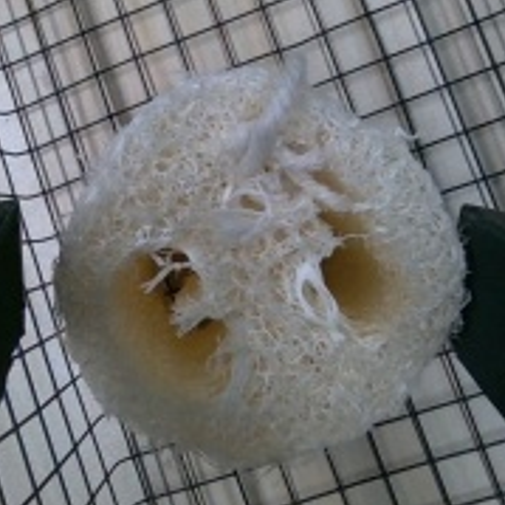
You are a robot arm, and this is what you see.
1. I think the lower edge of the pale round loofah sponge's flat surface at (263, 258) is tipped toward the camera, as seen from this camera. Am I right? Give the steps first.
Normal (right, down, forward): (0.11, 0.24, -0.97)
Result: no
